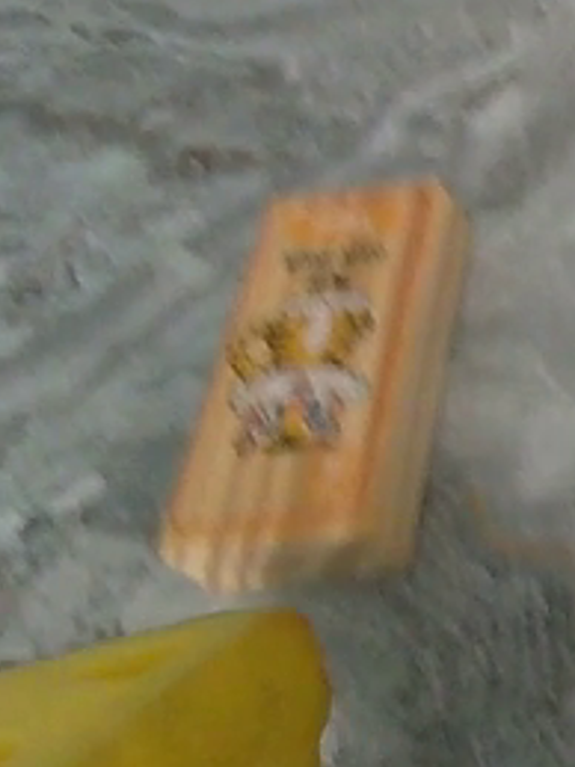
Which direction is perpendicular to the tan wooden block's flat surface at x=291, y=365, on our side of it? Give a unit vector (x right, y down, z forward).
(-0.43, -0.50, -0.75)
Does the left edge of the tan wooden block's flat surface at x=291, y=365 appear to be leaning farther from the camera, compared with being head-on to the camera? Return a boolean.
True
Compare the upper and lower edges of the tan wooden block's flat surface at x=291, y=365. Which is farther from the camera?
Upper
